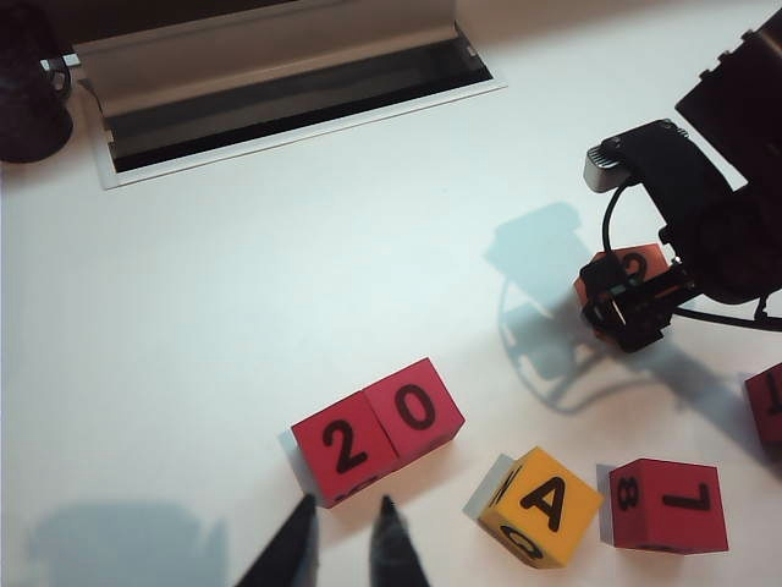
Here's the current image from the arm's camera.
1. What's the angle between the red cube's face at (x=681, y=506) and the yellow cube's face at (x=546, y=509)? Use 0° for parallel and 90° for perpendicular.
1°
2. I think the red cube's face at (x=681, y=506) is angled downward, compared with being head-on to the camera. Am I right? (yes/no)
no
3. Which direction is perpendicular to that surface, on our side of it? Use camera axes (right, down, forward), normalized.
(0.05, -0.46, -0.89)
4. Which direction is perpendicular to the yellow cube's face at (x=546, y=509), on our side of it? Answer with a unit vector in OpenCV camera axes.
(0.06, -0.46, -0.89)
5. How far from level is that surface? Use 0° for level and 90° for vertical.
0°
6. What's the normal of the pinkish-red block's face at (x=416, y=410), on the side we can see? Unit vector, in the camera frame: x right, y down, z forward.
(0.08, -0.47, -0.88)
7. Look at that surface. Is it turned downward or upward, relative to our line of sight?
up
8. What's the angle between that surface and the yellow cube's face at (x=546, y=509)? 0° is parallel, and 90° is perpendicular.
1°
